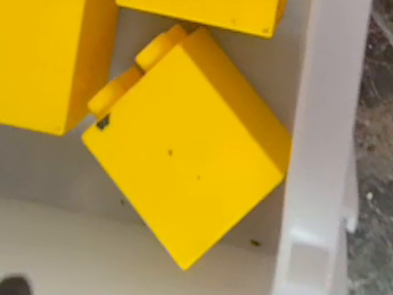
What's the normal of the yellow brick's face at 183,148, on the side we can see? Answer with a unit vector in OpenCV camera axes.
x=-0.22, y=0.26, z=-0.94
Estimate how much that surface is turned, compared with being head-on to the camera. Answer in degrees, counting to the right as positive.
-14
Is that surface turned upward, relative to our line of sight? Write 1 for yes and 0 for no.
0
